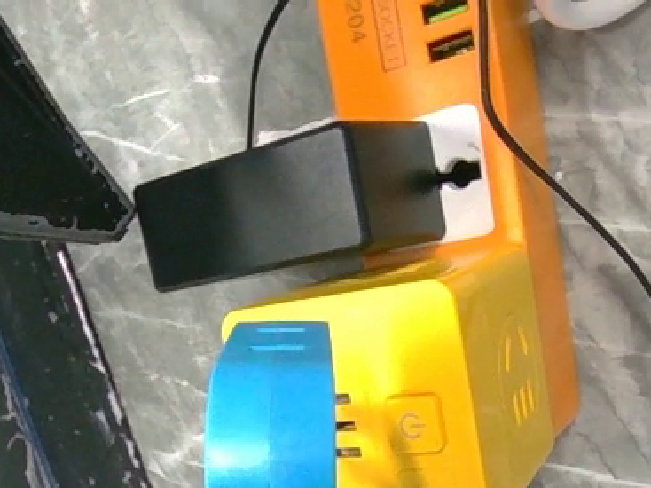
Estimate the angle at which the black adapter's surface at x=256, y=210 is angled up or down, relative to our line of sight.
Down by 2 degrees
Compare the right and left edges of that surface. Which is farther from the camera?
Left
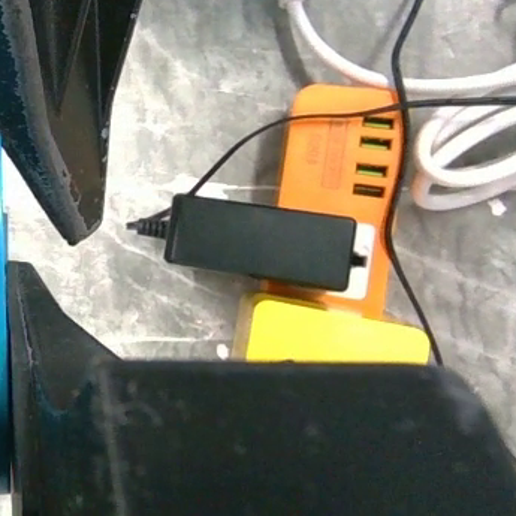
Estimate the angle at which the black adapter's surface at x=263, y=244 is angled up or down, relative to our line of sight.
Up by 4 degrees
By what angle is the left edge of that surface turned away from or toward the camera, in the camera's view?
Toward by 4 degrees
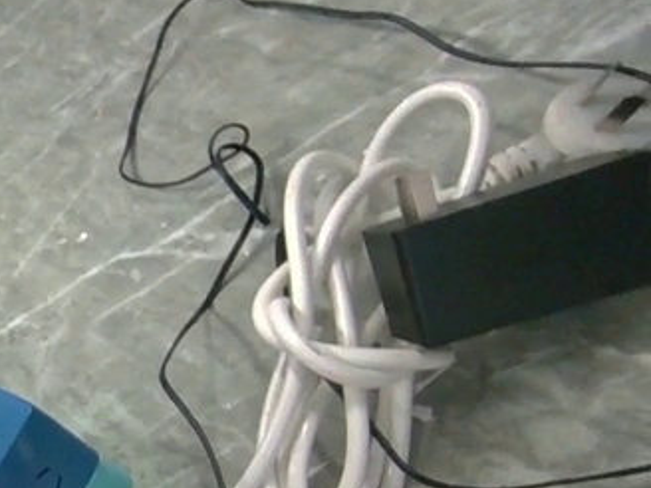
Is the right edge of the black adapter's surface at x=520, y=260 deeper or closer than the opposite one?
Deeper
